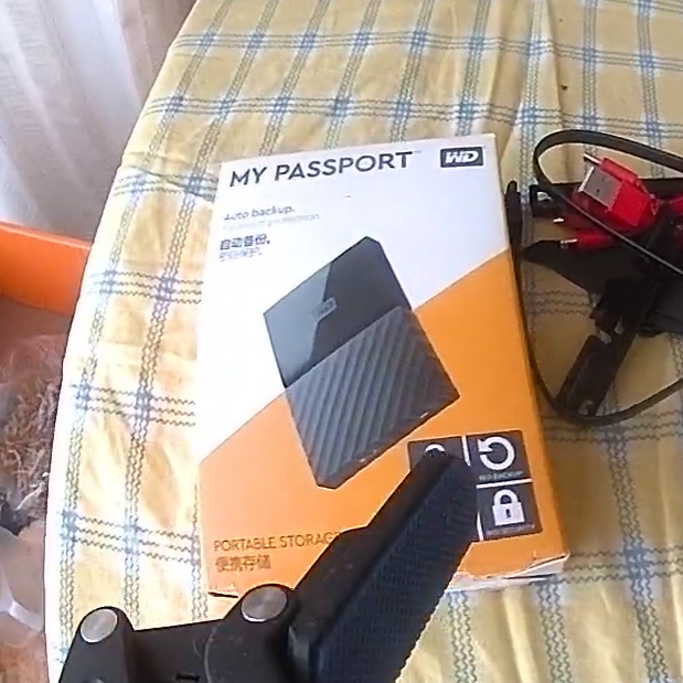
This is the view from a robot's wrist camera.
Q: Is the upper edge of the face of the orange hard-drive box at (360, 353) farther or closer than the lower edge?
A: farther
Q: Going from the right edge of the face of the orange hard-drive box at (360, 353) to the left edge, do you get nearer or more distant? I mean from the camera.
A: more distant
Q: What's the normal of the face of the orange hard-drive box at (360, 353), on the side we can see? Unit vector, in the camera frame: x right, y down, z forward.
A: (-0.21, -0.44, -0.88)
